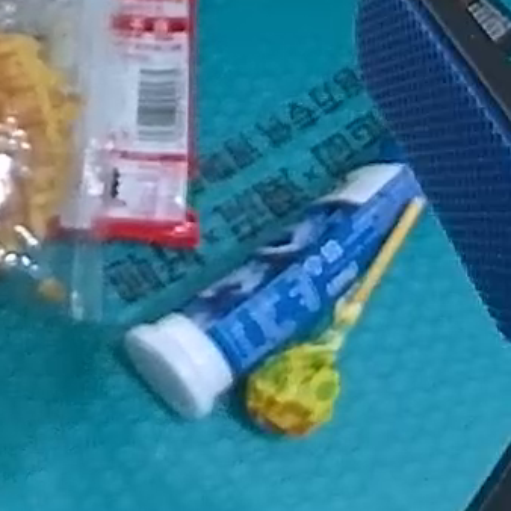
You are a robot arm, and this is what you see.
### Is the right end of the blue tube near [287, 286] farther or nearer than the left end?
Farther.

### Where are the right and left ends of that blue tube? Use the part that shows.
[409, 169] and [155, 393]

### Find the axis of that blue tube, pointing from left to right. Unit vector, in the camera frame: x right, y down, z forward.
(0.69, -0.62, 0.37)

